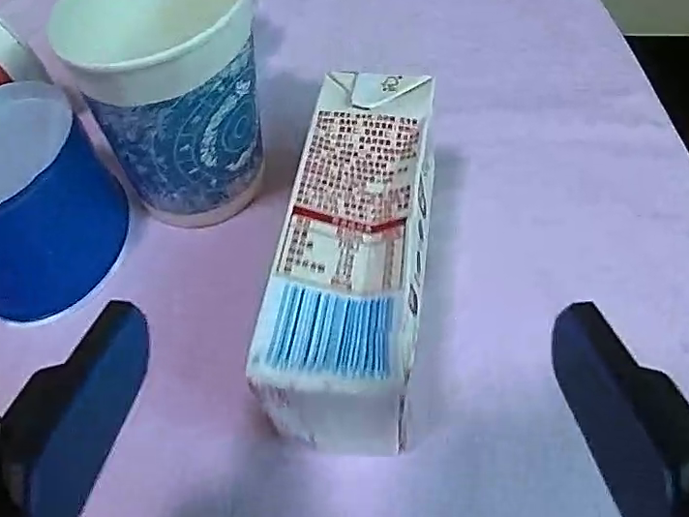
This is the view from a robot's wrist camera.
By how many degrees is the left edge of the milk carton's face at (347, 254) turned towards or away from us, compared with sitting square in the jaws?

Away by 1 degree.

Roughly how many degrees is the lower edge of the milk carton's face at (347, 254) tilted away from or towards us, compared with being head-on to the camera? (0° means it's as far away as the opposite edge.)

Towards by 34 degrees.

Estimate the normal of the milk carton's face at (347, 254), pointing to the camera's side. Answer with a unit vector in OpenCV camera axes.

(-0.01, -0.55, -0.83)

